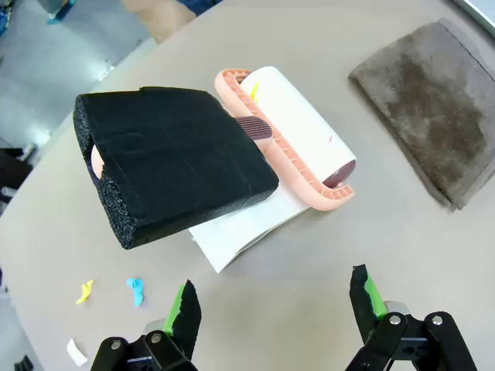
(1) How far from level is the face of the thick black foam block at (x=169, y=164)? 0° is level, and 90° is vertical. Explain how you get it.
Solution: Normal (right, down, forward): x=0.51, y=-0.55, z=-0.66
Up: x=-0.19, y=-0.18, z=-0.97
Result: 50 deg.
